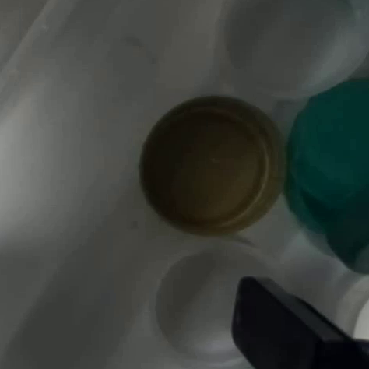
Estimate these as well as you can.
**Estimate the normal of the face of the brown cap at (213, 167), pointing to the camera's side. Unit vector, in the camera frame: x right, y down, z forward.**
(0.19, -0.05, -0.98)

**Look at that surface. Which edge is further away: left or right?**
Right.

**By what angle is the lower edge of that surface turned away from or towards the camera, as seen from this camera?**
5° towards.

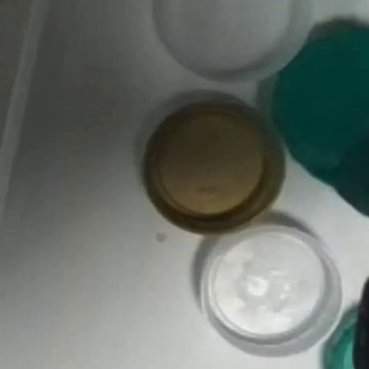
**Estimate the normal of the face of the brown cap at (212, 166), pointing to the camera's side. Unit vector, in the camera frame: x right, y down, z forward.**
(0.05, 0.11, -0.99)

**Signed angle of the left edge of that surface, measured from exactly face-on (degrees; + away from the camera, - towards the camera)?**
-5

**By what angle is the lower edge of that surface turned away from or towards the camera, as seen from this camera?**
5° away.

